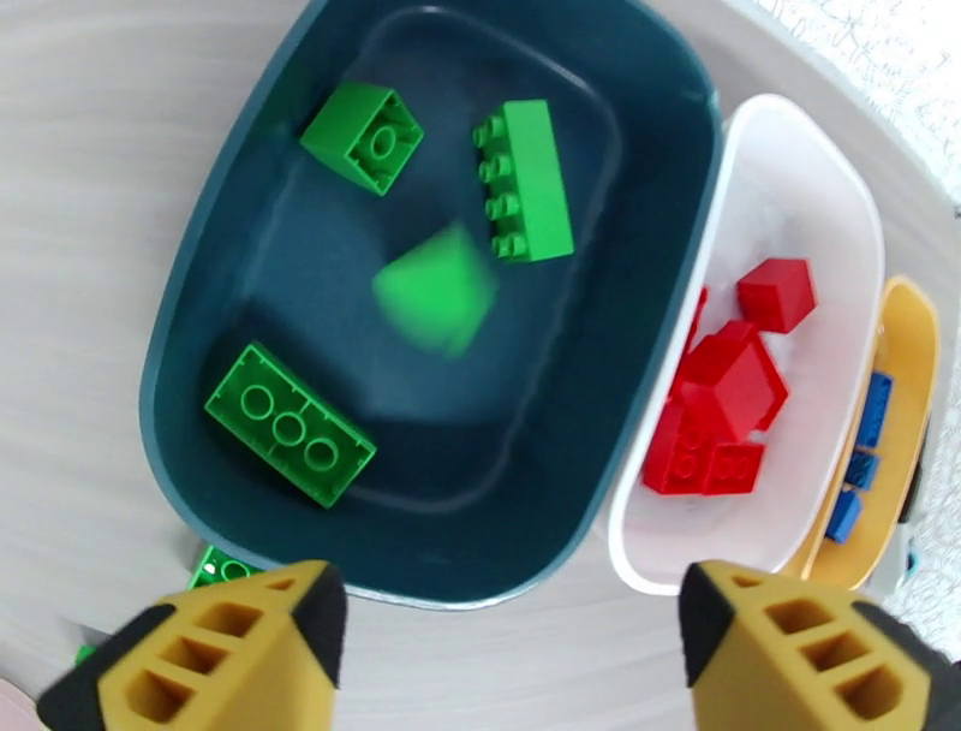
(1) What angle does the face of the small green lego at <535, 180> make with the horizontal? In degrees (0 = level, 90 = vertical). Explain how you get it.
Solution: Normal (right, down, forward): x=0.32, y=0.18, z=-0.93
Up: x=0.33, y=0.16, z=-0.93
Result: 1°
